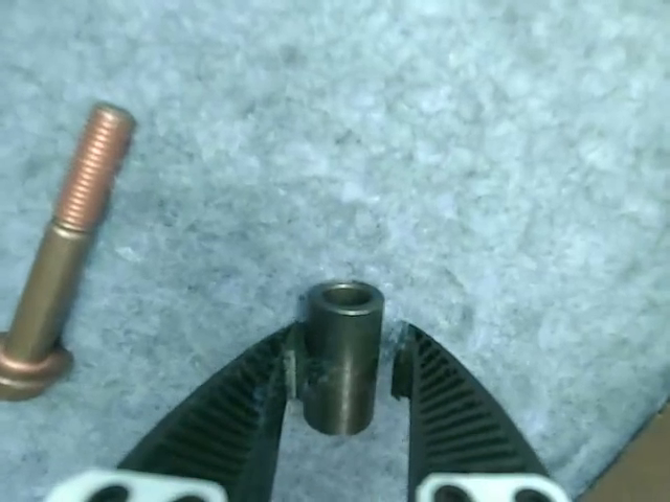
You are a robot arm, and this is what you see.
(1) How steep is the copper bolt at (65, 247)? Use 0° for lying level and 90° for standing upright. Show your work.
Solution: Ends: lower (13, 400); upper (114, 106)
Axis, upper to lower (right, down, forward): [-0.44, 0.86, 0.25]
Up: [-0.04, 0.33, -0.94]
Result: 4 degrees
